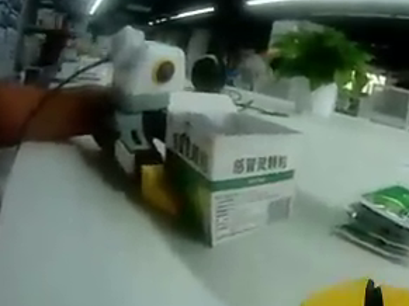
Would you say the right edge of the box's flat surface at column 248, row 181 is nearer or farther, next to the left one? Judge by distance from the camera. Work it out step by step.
Normal (right, down, forward): x=0.44, y=0.28, z=-0.85
Result: Farther.
